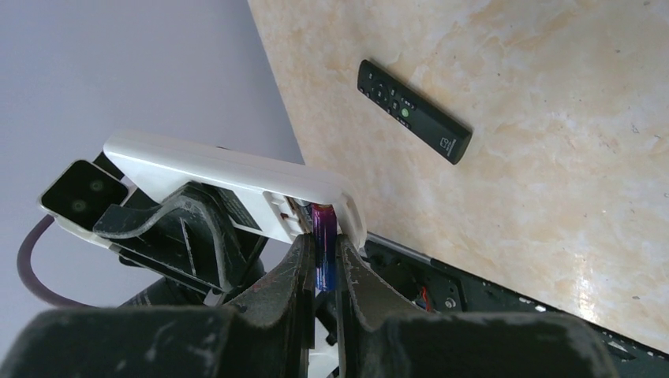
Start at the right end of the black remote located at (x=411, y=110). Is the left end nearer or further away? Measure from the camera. Further away
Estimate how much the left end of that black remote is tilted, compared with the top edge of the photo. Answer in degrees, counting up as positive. 35
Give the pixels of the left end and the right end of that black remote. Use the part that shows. (x=355, y=70) and (x=467, y=150)
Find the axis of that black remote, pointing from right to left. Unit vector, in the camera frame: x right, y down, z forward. (-0.60, -0.62, 0.50)
